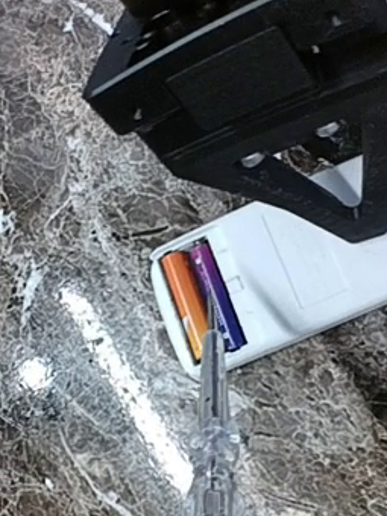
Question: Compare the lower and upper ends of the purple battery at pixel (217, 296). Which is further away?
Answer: Upper.

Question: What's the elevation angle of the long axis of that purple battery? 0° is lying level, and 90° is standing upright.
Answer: 2 deg.

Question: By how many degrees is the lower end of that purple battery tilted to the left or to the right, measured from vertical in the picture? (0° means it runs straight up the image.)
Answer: Right by 23 deg.

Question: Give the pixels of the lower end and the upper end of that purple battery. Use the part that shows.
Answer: (239, 348) and (196, 244)

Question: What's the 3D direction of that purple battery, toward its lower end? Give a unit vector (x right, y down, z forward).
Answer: [0.35, 0.85, -0.39]

